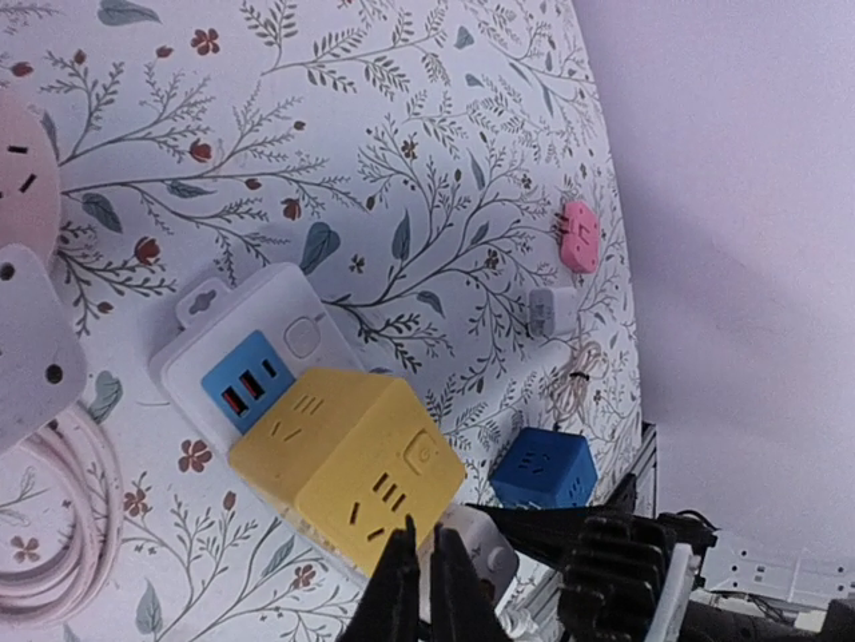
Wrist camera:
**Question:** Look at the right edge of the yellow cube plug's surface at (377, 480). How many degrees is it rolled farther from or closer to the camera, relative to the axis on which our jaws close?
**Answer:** Farther from the camera by 43°.

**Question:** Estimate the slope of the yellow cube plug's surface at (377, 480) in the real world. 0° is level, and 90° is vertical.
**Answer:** 2°.

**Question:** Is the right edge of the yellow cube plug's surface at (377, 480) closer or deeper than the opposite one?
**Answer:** Deeper.

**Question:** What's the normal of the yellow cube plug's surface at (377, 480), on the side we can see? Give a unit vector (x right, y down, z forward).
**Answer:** (0.69, -0.02, -0.73)

